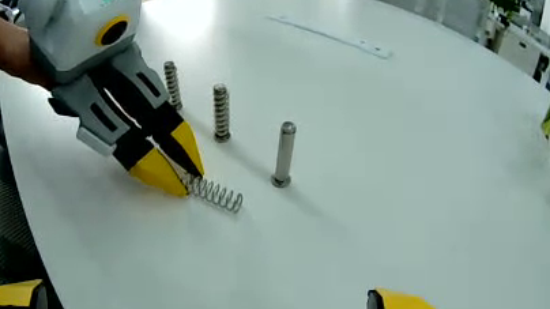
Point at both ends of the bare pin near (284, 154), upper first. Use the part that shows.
(289, 121) and (279, 187)

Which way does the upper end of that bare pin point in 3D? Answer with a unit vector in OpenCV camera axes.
[0.09, -0.74, -0.66]

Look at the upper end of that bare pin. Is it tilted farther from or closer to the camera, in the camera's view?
closer to the camera

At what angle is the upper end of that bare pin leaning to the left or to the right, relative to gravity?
1 degree to the left

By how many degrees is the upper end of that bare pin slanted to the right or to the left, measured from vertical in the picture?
8 degrees to the right

